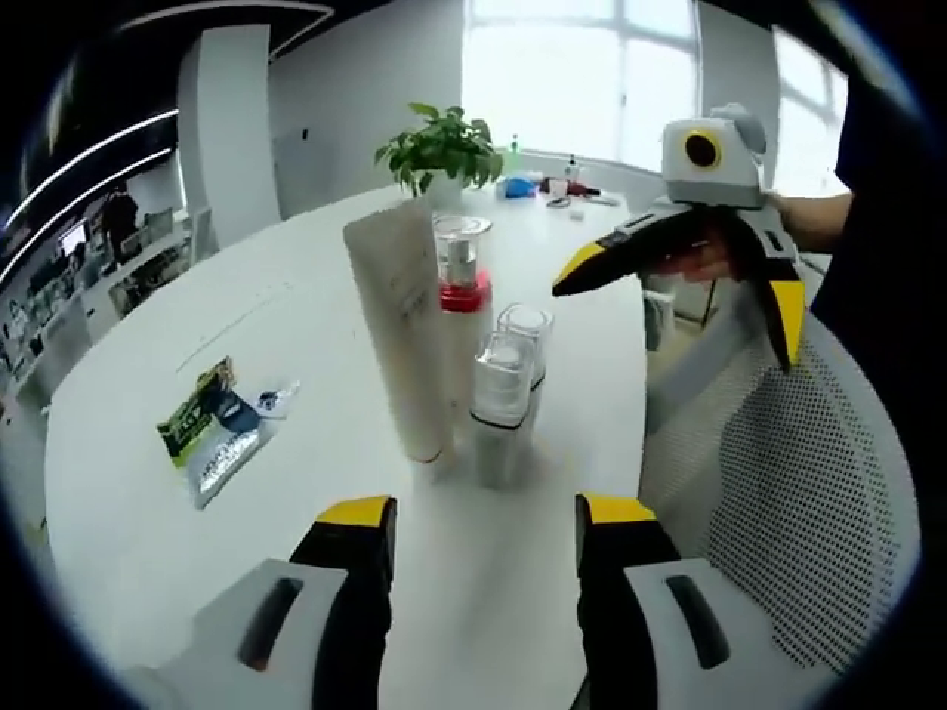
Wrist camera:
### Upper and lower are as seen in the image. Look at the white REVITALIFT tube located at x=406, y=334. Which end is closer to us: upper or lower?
upper

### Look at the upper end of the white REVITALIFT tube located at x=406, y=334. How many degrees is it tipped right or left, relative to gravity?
1 degree left

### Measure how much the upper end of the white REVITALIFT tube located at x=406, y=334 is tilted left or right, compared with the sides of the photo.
10 degrees left

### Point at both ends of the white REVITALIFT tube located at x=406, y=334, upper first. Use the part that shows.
x=388, y=204 and x=432, y=463

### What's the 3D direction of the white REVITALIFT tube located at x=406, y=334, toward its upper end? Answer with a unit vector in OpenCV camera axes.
x=-0.02, y=-0.78, z=-0.62

